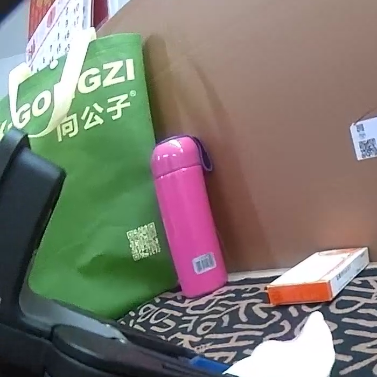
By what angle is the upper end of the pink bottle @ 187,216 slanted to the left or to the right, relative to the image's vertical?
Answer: 11 degrees left
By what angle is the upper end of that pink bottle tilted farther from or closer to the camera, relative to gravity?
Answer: 7 degrees farther
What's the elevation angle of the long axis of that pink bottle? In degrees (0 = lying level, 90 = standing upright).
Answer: 81 degrees
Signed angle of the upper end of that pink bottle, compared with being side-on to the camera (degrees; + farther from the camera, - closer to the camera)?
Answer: 2
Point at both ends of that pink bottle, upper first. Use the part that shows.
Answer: 174,137 and 206,294
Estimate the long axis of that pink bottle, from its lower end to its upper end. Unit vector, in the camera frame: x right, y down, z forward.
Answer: x=-0.22, y=-0.97, z=0.10
